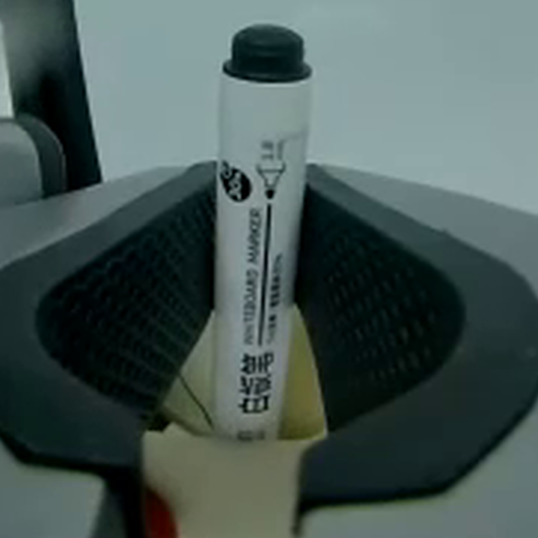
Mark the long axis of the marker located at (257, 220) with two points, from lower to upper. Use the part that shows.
(241, 439) and (269, 25)
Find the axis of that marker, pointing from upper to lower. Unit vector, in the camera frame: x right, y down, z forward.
(-0.06, 0.73, 0.68)
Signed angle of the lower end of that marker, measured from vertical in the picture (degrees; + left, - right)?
4
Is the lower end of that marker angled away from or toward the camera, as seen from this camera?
away
